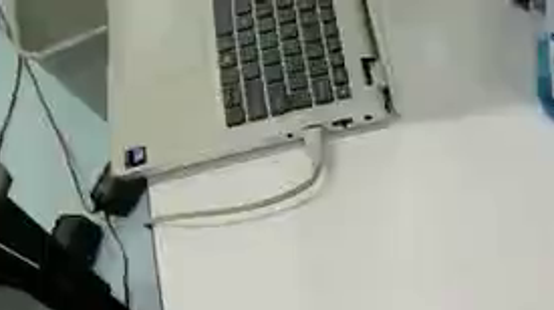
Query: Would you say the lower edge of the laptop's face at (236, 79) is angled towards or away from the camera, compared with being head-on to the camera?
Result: towards
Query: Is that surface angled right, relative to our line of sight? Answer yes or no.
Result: no
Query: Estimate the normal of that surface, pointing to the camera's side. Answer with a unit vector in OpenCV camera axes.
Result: [-0.41, -0.65, -0.64]
